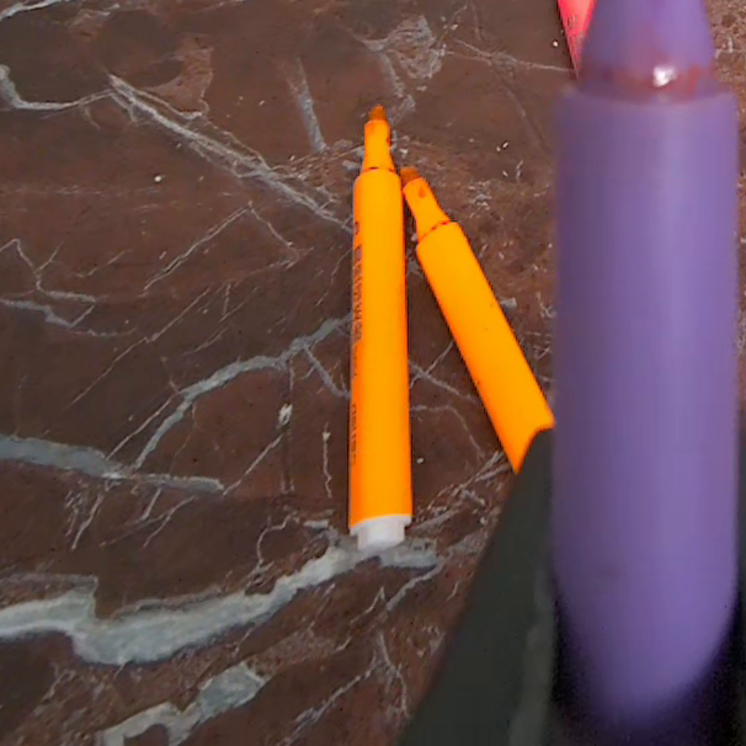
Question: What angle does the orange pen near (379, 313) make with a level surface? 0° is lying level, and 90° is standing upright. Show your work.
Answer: Ends: upper (376, 107); lower (382, 548)
Axis, lower to upper (right, down, forward): x=-0.07, y=-0.96, z=0.28
Up: x=-0.08, y=-0.28, z=-0.96
Result: 0°

